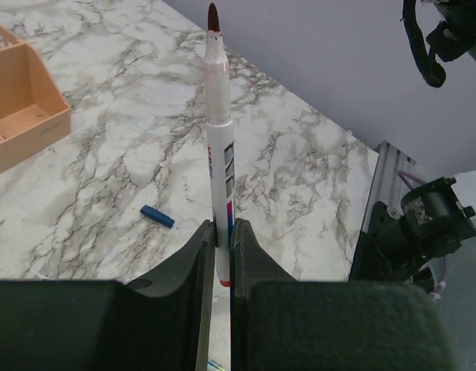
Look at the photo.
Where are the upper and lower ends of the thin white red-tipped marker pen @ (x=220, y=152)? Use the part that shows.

(x=213, y=3) and (x=227, y=287)

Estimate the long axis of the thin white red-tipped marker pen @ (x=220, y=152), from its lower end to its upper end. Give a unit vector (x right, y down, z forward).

[-0.01, -0.82, -0.57]

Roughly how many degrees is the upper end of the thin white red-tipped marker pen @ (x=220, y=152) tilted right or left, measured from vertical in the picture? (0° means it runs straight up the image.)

left by 3°

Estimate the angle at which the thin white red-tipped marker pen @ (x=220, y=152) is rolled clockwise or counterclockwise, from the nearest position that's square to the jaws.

0°

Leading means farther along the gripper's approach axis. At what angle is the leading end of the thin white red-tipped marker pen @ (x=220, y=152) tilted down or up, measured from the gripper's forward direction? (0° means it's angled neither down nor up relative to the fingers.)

up by 75°

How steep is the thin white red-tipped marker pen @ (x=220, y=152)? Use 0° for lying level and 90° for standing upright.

61°

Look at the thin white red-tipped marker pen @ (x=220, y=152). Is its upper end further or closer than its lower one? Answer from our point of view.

closer

